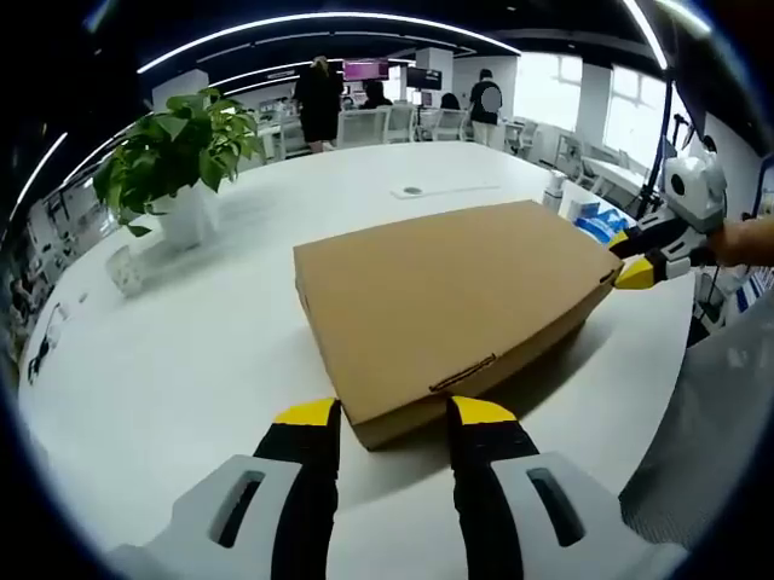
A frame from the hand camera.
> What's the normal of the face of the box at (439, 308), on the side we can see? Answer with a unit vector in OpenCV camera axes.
x=-0.03, y=-0.73, z=-0.69
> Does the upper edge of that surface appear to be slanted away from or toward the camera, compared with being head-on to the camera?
Away from the camera
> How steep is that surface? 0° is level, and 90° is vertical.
1 degree
